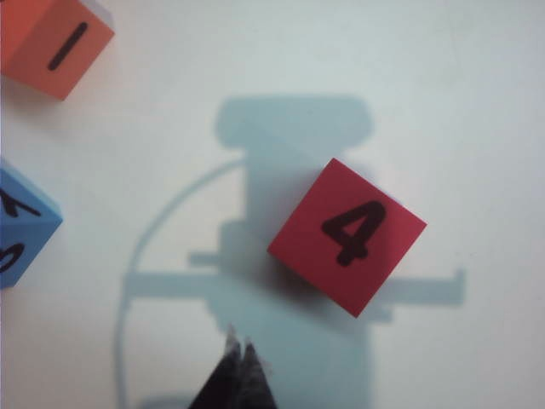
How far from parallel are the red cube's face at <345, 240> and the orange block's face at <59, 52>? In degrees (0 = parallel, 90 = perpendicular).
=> 89 degrees
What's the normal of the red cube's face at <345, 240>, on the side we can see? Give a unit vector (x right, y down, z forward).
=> (-0.09, -0.01, -1.00)
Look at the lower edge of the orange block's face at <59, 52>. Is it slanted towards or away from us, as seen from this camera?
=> Away from us
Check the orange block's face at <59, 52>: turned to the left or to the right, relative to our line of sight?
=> To the right
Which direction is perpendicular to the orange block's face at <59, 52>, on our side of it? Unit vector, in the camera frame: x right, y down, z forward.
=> (0.79, 0.61, -0.06)
